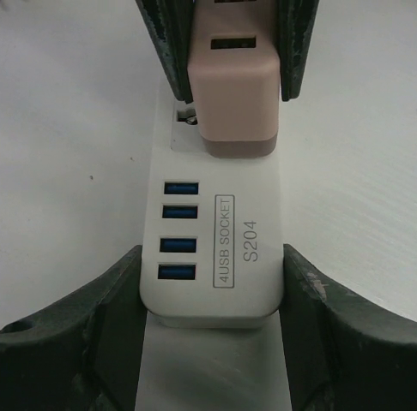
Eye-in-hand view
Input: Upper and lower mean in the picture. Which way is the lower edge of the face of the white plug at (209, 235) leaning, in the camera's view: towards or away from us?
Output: towards
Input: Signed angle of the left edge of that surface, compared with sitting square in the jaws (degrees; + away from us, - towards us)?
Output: 2
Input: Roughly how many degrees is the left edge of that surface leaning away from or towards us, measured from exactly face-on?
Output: away by 3°
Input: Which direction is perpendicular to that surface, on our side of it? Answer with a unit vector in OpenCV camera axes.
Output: (-0.06, -0.38, -0.93)
